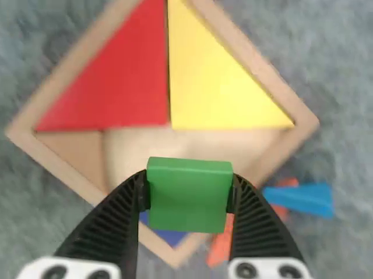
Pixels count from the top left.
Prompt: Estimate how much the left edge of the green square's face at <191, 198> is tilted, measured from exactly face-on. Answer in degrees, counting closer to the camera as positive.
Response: -4

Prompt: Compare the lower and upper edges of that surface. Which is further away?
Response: Lower

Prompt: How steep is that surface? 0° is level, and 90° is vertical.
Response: 14°

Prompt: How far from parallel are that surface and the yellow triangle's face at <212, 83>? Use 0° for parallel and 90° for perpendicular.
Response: 12°

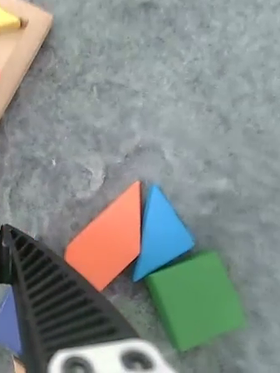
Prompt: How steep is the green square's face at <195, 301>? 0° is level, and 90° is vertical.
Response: 1°

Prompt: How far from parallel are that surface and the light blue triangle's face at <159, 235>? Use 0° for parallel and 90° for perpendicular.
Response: 4°

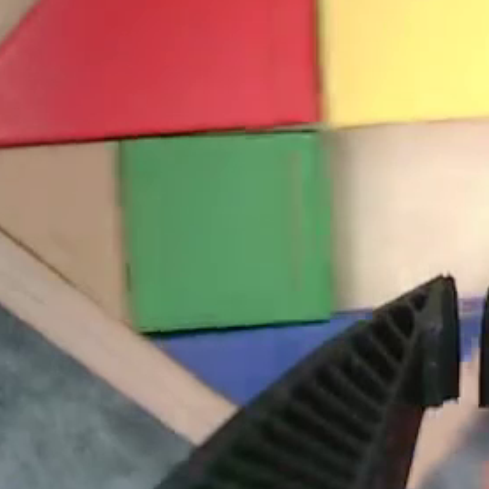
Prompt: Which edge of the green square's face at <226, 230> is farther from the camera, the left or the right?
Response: Left

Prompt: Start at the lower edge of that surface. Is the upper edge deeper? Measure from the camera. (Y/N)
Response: N

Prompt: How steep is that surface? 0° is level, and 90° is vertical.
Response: 1°

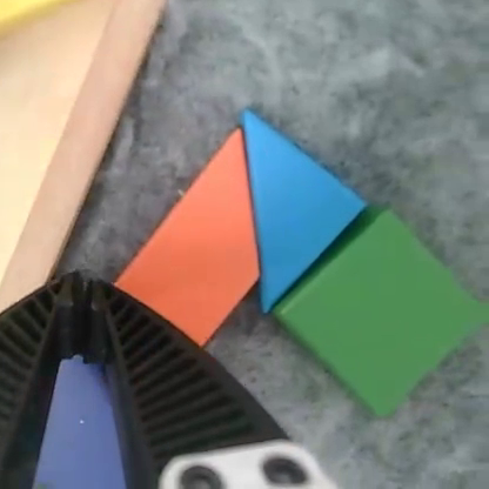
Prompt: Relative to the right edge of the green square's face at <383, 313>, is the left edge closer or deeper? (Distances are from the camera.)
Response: Closer

